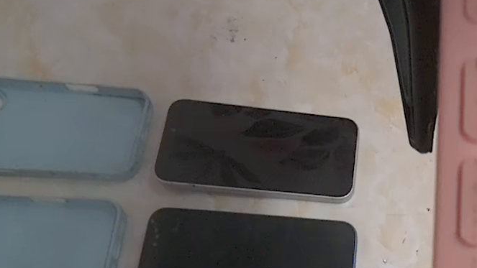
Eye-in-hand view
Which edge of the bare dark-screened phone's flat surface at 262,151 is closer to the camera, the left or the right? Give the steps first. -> Normal (right, down, forward): (-0.23, -0.59, -0.78)
Result: right
